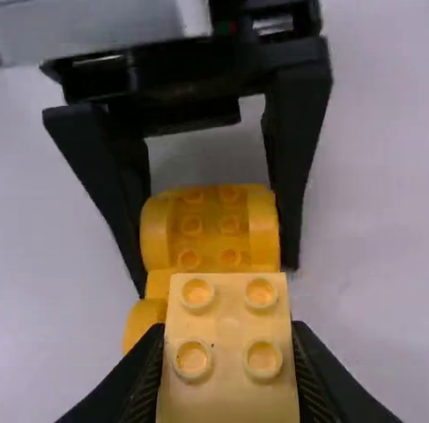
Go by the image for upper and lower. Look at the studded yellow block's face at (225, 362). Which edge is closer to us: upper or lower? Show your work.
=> Normal (right, down, forward): [-0.06, -0.57, -0.82]
Result: lower
